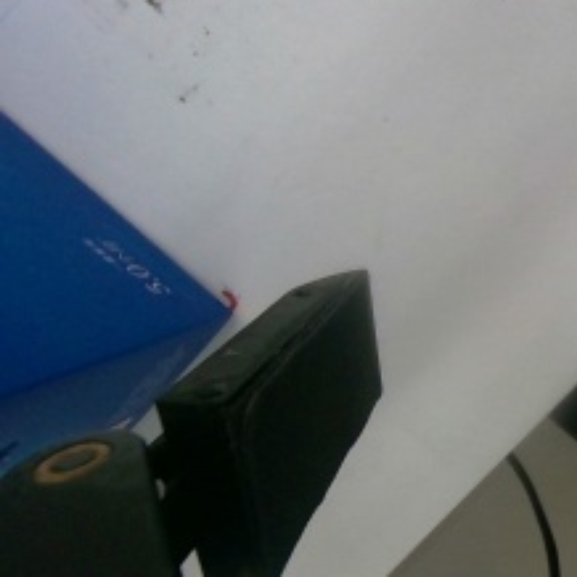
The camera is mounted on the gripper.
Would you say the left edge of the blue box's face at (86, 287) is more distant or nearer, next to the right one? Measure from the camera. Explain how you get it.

Normal (right, down, forward): [0.62, -0.70, -0.35]
Result: Nearer

